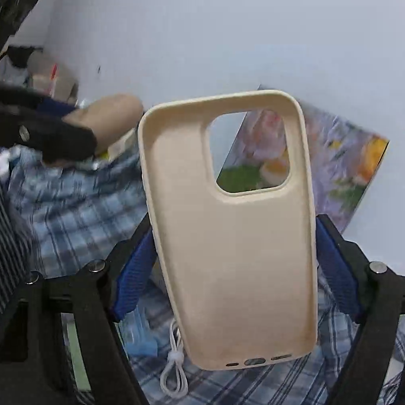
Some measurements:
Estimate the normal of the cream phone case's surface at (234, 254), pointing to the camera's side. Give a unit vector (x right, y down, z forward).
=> x=-0.05, y=0.16, z=-0.99
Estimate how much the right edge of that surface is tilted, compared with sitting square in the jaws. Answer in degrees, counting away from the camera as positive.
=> 5
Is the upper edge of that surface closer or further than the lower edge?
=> closer
